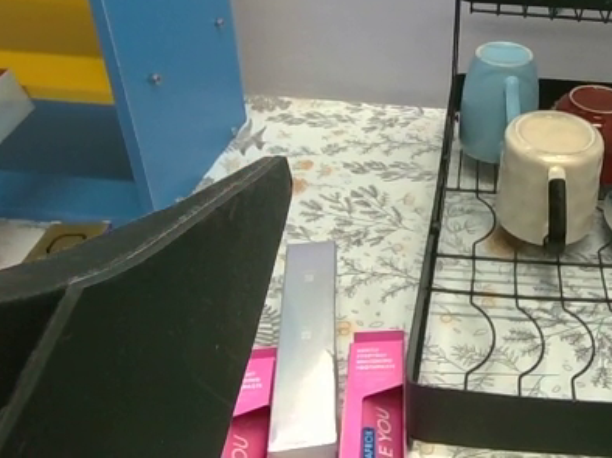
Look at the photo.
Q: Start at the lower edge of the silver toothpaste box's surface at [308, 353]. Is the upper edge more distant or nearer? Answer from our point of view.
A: More distant
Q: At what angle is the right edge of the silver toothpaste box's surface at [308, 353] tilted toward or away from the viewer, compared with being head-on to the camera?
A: 6° toward
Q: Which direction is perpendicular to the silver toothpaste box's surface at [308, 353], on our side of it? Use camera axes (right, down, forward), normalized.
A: [-0.08, -0.75, -0.66]
